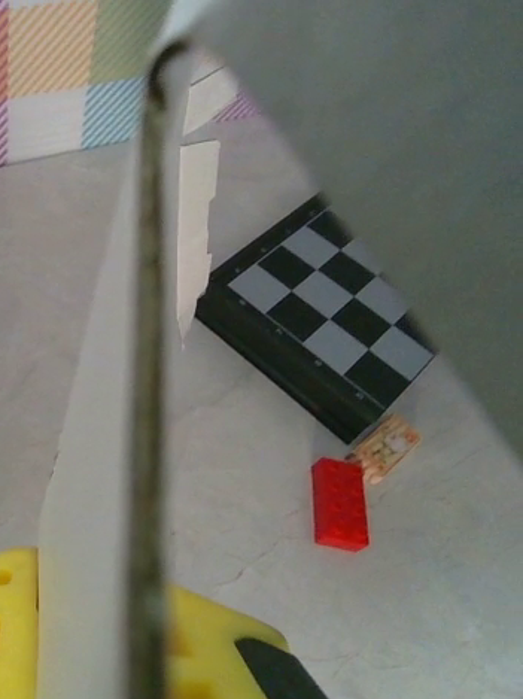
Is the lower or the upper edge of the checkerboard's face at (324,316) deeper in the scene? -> The upper edge
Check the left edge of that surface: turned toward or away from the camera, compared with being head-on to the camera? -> Toward the camera
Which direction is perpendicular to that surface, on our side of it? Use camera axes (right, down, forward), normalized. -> [0.35, -0.55, -0.76]
